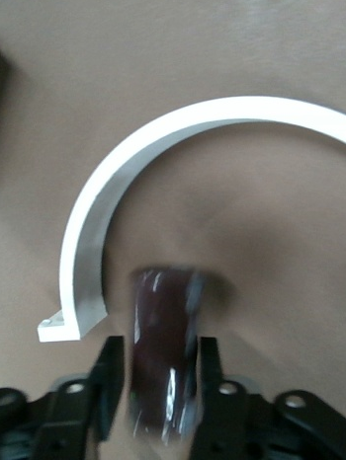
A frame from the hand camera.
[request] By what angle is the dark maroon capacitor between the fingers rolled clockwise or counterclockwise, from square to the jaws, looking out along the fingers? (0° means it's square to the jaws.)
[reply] 3° clockwise
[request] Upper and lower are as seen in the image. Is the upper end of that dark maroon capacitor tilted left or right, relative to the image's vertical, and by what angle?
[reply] 2° right
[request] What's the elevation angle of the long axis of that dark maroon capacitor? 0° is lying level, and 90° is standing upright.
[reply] 22°
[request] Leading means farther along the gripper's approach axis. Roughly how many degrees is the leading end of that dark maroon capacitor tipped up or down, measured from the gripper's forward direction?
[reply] 75° up
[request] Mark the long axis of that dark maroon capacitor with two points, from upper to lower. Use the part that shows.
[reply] (167, 266) and (160, 440)
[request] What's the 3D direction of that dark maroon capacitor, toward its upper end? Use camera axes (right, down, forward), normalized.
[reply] (0.03, -0.99, 0.16)
